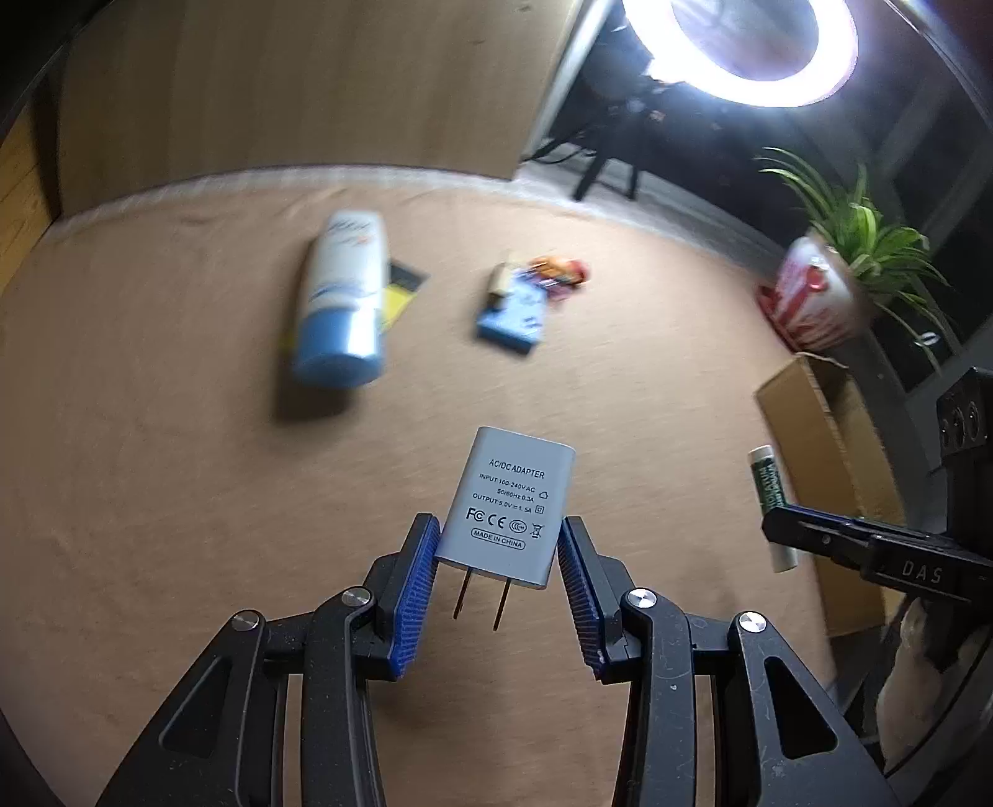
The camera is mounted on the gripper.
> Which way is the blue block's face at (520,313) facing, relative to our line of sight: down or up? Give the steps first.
Normal (right, down, forward): [0.32, -0.56, -0.76]
Result: Up
